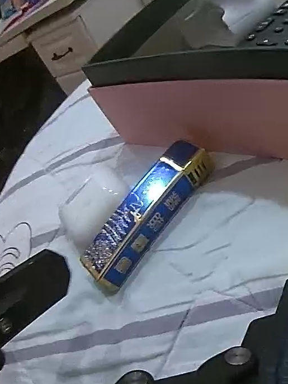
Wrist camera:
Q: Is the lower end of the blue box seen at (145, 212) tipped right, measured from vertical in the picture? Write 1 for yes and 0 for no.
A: 0
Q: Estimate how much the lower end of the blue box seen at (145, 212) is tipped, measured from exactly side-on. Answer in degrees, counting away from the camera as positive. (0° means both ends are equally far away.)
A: -5
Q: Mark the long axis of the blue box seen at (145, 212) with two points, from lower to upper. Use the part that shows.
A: (95, 281) and (201, 146)
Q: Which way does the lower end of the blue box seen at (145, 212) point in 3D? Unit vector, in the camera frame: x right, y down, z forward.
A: x=-0.65, y=0.75, z=-0.11
